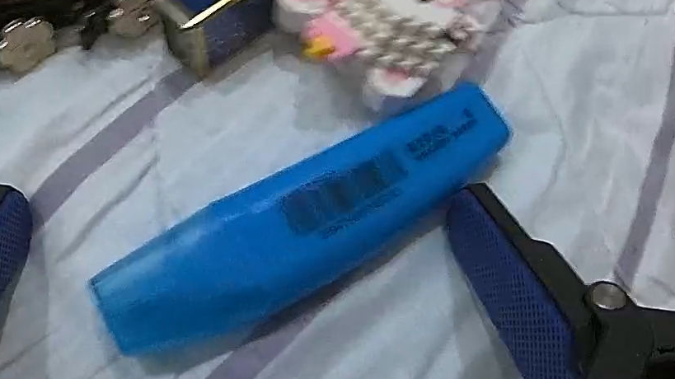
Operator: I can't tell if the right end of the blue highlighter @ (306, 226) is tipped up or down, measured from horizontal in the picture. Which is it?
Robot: up
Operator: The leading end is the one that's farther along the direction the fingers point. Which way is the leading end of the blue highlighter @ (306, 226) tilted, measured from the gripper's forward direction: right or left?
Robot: right
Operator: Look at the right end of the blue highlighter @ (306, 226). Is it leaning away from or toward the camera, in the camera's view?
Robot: away from the camera
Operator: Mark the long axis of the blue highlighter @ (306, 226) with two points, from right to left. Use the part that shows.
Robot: (492, 103) and (107, 327)
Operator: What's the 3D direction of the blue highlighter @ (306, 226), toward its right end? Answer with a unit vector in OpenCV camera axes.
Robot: [0.79, -0.47, 0.40]
